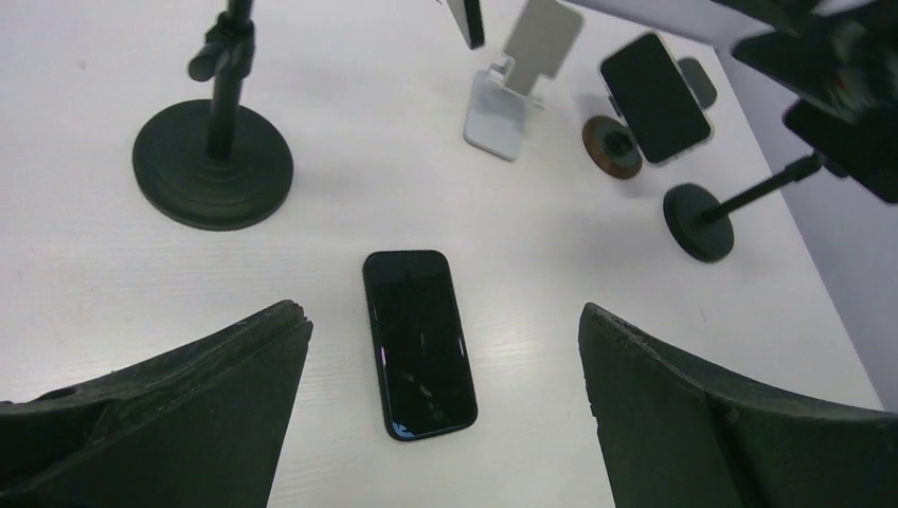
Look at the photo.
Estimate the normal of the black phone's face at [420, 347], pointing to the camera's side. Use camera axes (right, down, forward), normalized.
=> [0.41, -0.37, -0.83]
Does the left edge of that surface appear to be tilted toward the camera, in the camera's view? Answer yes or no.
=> yes
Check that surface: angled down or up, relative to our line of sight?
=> up
